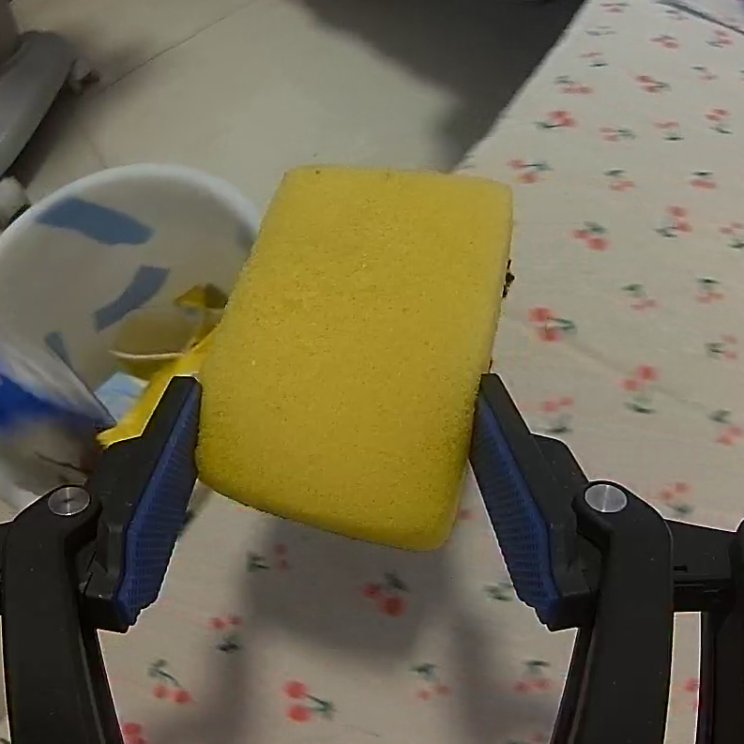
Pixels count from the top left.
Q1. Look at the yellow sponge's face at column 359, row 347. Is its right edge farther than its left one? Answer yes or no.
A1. no

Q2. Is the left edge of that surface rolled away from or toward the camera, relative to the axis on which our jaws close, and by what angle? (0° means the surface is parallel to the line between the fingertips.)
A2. 11 degrees away

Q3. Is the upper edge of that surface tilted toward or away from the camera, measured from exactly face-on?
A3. away

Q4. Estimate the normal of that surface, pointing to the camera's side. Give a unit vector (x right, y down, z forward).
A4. [-0.13, -0.36, -0.92]

